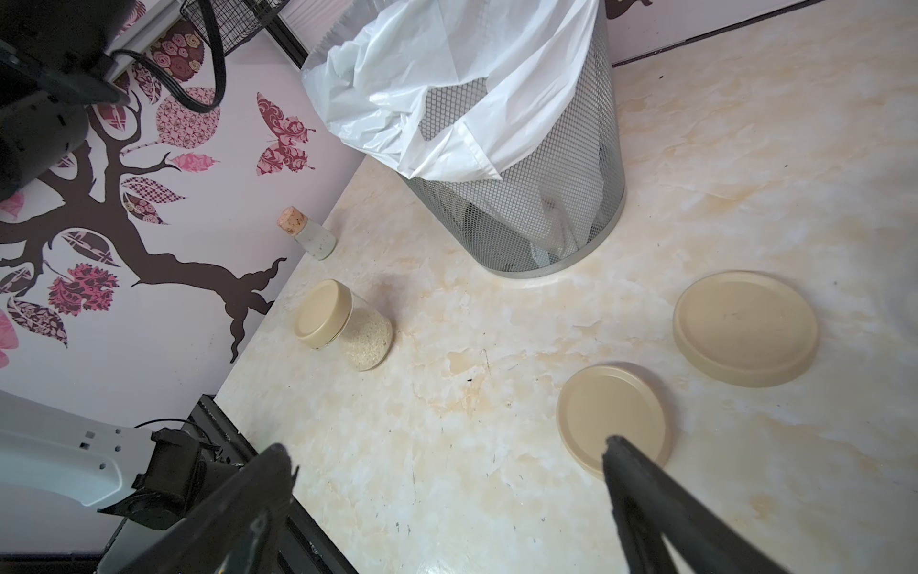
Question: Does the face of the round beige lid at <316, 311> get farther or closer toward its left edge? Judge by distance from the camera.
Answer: Farther

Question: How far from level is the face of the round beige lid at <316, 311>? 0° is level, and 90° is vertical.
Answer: 2°

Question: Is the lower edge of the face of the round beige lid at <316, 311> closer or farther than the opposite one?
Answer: Closer

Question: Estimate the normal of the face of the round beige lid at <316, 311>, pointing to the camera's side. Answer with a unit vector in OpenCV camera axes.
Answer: x=-0.48, y=-0.48, z=-0.73

